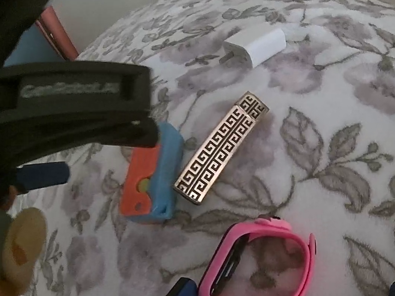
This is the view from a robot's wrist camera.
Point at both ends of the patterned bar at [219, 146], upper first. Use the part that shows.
[258, 98] and [184, 197]
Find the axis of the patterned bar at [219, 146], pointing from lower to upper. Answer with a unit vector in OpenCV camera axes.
x=0.58, y=-0.77, z=0.26
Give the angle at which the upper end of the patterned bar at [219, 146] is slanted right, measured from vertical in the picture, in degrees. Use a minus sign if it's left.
37
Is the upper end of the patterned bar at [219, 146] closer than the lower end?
No
